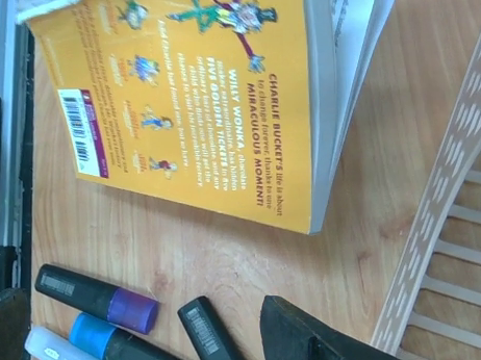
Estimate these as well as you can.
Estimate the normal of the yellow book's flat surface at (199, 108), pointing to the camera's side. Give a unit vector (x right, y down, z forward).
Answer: [-0.56, 0.39, -0.73]
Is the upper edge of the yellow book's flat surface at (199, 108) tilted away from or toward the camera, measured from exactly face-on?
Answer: toward the camera
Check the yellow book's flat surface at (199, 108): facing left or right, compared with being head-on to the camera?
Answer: left
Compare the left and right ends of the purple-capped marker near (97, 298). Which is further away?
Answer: the left end
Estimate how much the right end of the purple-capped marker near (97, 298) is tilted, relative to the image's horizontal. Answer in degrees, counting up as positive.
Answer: -21
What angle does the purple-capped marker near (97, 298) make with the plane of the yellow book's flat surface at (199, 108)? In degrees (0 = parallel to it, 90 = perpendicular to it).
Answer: 14 degrees
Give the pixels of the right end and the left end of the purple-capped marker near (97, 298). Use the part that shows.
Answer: (155, 321) and (37, 274)
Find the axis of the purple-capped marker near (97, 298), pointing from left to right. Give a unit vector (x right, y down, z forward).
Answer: [0.93, 0.22, -0.28]
